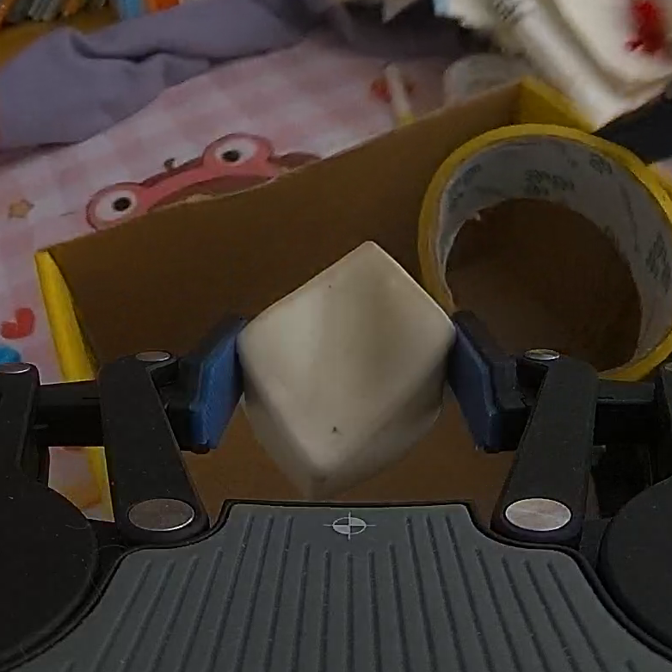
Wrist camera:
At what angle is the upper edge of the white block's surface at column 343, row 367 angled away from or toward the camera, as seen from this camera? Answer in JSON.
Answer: {"direction": "away", "degrees": 29}
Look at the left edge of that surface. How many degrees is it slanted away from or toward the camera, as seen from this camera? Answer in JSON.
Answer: {"direction": "toward", "degrees": 1}
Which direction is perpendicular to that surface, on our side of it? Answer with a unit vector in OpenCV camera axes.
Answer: x=0.01, y=-0.52, z=-0.85
